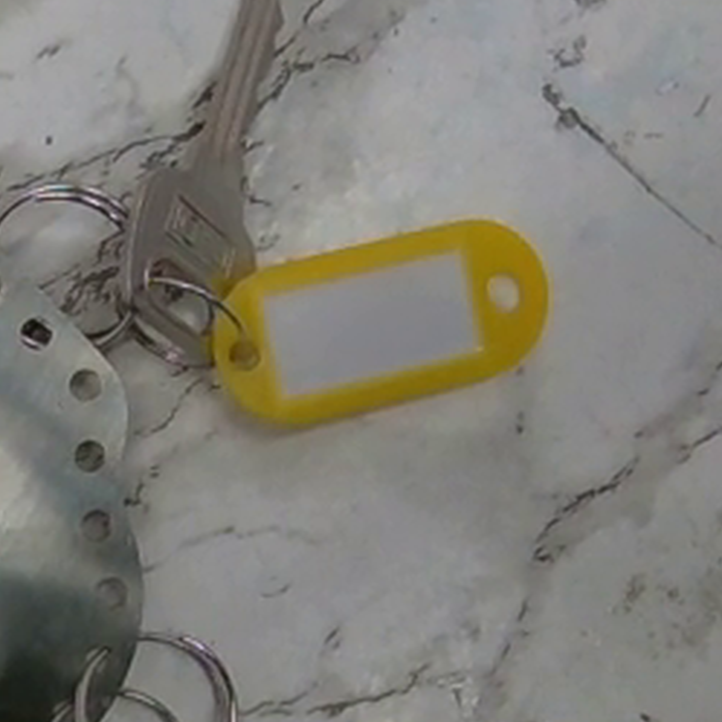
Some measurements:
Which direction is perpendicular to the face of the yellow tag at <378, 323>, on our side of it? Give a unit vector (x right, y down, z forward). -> x=0.39, y=-0.13, z=-0.91
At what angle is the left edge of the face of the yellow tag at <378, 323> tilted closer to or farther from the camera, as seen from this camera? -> closer to the camera by 24 degrees
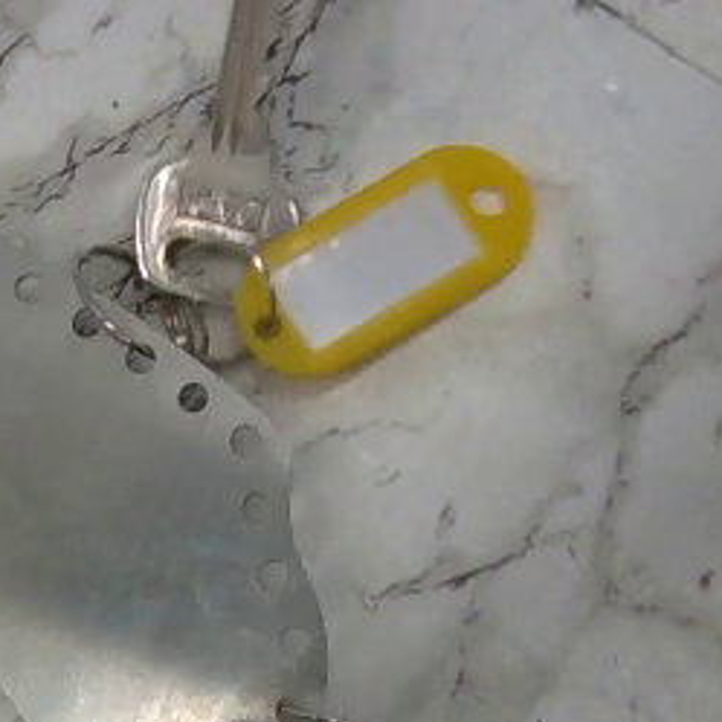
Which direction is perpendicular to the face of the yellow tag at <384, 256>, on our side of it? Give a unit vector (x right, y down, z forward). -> x=0.09, y=-0.24, z=-0.97
